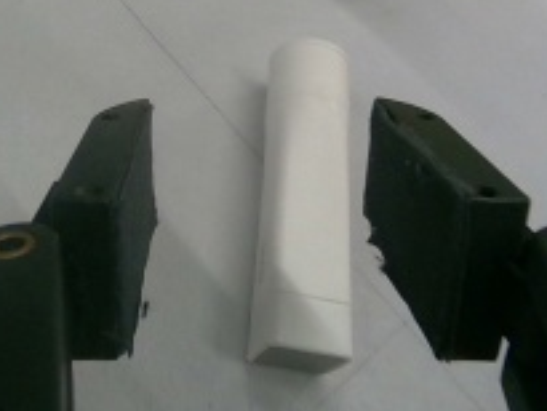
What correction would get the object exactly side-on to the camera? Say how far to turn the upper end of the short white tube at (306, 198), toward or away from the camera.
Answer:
turn it toward the camera by 30°
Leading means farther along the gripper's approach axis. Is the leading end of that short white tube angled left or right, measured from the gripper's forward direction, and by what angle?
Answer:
right by 9°
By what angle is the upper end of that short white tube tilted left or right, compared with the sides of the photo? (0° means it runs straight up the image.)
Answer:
right by 2°
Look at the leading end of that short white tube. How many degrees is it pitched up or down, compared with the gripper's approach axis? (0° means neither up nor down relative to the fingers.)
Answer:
up by 37°
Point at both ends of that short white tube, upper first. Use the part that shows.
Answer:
(312, 38) and (298, 370)
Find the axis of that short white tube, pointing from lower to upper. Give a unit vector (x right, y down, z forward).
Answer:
x=0.08, y=-0.89, z=0.45
